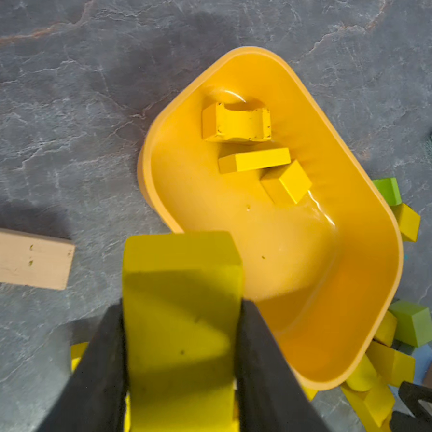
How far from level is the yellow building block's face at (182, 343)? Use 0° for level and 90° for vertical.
25 degrees
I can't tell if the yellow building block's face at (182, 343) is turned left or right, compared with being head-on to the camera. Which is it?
right
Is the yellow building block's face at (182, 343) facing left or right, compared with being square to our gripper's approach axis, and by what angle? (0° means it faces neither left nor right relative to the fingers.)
right by 5 degrees
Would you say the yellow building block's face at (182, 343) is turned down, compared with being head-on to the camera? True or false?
true
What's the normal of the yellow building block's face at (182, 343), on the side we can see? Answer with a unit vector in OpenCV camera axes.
x=0.21, y=0.38, z=-0.90
